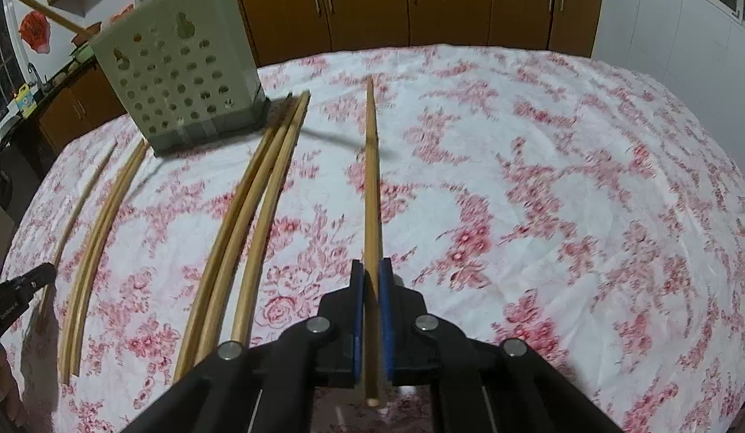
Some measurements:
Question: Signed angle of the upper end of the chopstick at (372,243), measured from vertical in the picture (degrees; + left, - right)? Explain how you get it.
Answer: Ends: upper (371,77); lower (372,407)
Result: 0

